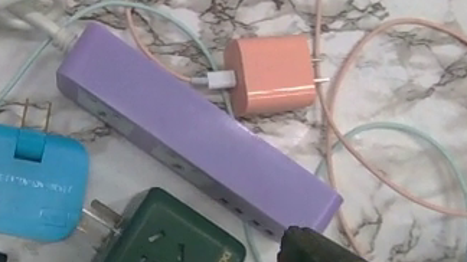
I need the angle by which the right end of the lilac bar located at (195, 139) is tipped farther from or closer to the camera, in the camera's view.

6° farther from the camera

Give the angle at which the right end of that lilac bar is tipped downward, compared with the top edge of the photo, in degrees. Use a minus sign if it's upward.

34

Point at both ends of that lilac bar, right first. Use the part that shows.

(325, 228) and (68, 53)

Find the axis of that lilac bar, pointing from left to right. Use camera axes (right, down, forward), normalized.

x=0.81, y=0.57, z=0.15

